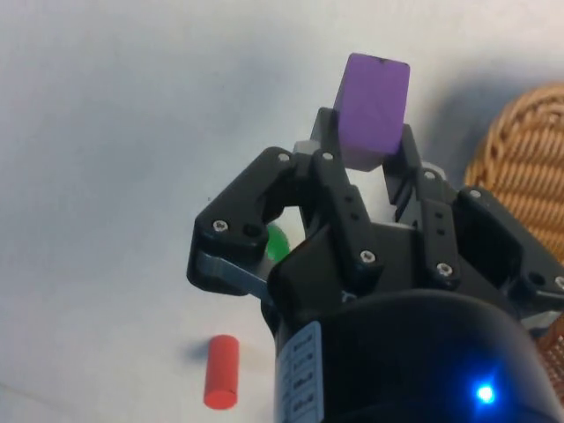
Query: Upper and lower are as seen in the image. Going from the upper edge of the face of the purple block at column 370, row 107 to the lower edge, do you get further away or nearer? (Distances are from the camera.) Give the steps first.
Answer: Normal (right, down, forward): (0.02, -0.24, -0.97)
Result: nearer
